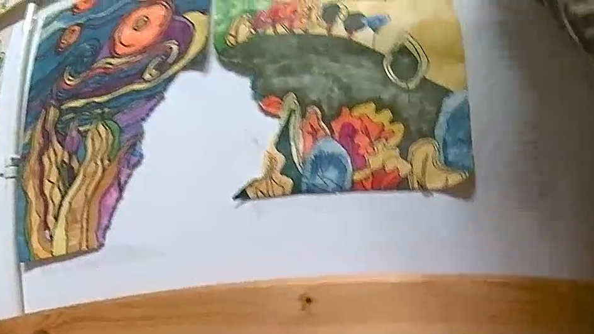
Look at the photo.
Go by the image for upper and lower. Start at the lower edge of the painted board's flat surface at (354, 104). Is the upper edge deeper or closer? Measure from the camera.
Deeper.
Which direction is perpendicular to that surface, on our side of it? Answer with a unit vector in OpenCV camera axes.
x=-0.17, y=-0.20, z=-0.97
